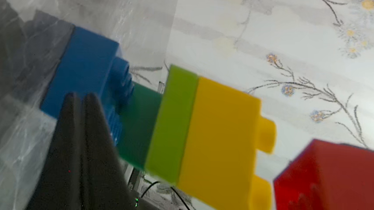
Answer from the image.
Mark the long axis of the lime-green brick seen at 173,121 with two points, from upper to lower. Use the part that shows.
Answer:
186,70 and 159,178
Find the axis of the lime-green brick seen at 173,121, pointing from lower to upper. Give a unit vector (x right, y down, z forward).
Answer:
x=0.31, y=-0.93, z=0.19
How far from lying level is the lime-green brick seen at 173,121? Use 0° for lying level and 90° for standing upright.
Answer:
0°.
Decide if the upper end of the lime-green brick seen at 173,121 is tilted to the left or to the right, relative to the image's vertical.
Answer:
To the right.
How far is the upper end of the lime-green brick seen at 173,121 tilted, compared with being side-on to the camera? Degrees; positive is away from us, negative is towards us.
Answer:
8
